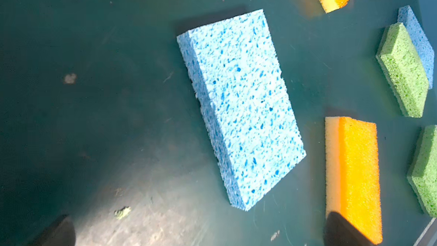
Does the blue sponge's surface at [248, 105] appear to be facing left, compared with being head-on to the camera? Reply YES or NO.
NO
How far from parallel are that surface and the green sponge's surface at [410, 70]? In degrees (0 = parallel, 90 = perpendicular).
0°
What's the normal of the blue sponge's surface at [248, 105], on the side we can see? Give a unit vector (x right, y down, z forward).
x=0.60, y=0.03, z=-0.80
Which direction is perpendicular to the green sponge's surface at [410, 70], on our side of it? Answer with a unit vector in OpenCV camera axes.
x=0.60, y=0.04, z=-0.80
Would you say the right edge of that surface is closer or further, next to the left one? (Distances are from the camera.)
Further
